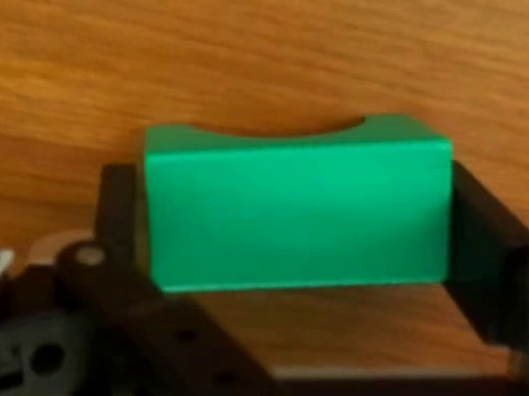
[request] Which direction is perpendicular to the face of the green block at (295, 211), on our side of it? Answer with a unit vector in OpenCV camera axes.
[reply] [0.12, 0.26, -0.96]
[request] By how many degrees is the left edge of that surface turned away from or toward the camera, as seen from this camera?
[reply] 9° toward
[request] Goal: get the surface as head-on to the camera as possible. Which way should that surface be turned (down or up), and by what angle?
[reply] turn it 16° up
